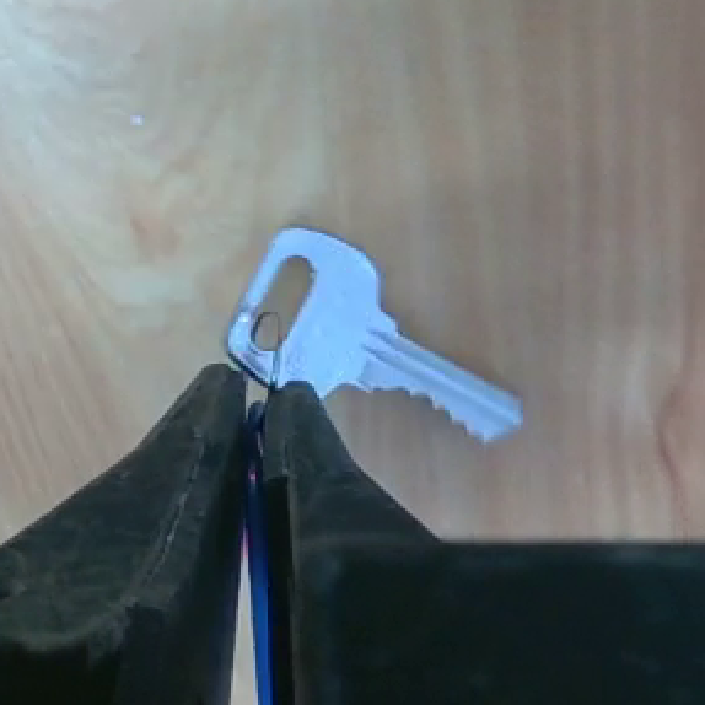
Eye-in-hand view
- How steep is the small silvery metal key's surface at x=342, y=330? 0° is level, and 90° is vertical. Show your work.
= Normal (right, down, forward): x=0.07, y=0.51, z=-0.86
Up: x=0.07, y=0.51, z=-0.86
Result: 0 degrees
